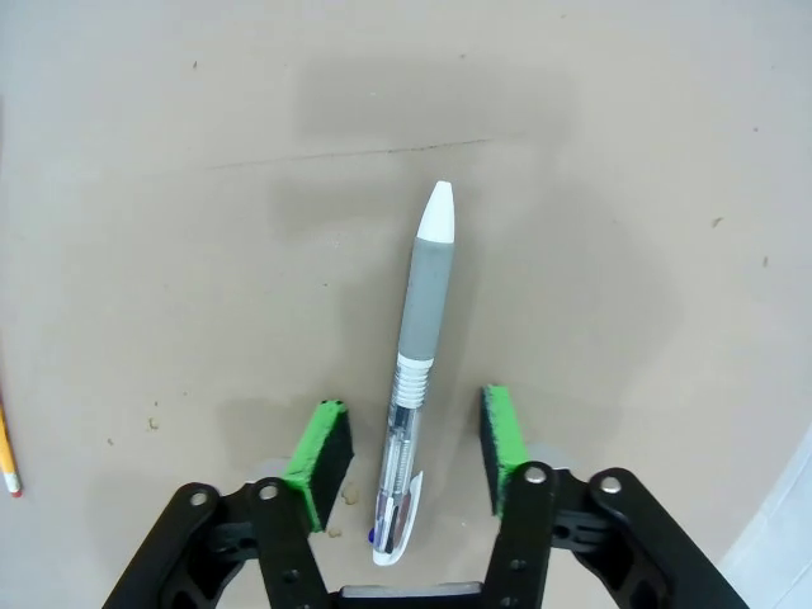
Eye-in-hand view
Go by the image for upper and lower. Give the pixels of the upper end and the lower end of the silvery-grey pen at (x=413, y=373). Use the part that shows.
(x=440, y=181) and (x=385, y=565)

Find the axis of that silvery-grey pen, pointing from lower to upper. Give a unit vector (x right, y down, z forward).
x=0.12, y=-0.94, z=-0.32

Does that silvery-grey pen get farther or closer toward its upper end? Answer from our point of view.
Closer

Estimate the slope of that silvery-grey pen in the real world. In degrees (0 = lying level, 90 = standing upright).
1 degree

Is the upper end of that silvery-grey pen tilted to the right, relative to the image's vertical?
Yep

